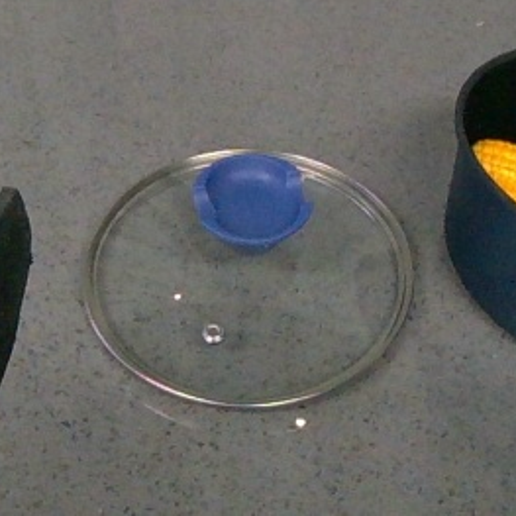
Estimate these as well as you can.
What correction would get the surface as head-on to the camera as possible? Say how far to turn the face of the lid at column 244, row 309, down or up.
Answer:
turn it 40 deg down
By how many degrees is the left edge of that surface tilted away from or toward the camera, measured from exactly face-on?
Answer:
0 deg
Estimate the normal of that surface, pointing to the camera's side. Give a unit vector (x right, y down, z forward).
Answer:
[0.02, -0.68, -0.73]
